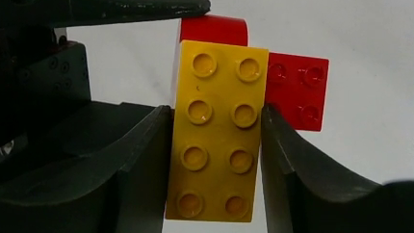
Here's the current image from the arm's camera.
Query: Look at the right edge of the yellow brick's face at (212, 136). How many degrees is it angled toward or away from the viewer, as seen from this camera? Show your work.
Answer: Normal (right, down, forward): (0.05, 0.11, -0.99)
Result: 4° away
